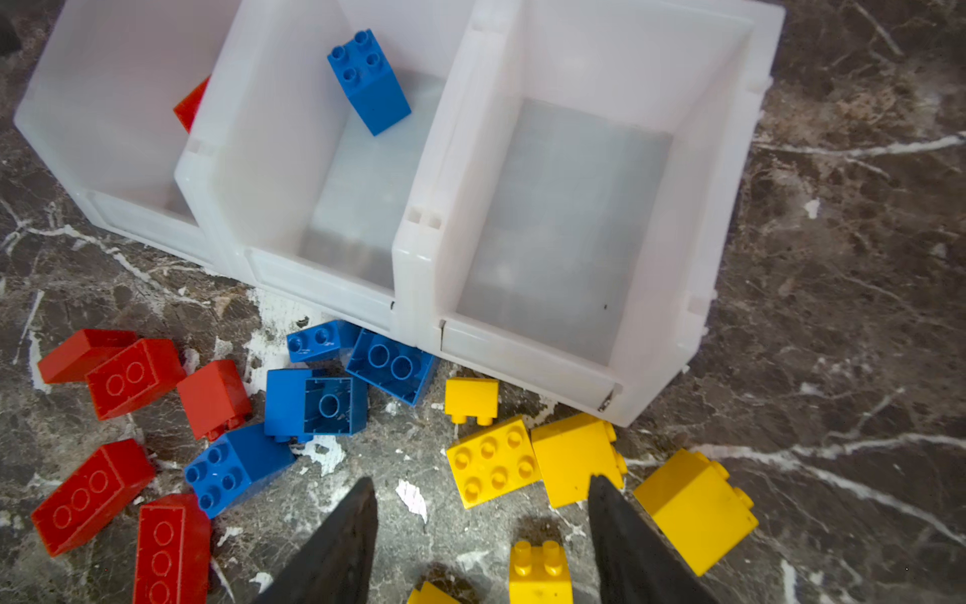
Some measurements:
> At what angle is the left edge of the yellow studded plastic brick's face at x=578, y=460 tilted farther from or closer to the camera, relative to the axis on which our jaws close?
8° farther
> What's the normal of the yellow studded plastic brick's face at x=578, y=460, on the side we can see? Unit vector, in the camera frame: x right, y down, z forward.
(-0.12, -0.13, -0.98)
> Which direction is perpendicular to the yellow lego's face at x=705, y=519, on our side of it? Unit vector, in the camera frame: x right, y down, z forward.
(-0.12, -0.13, -0.98)
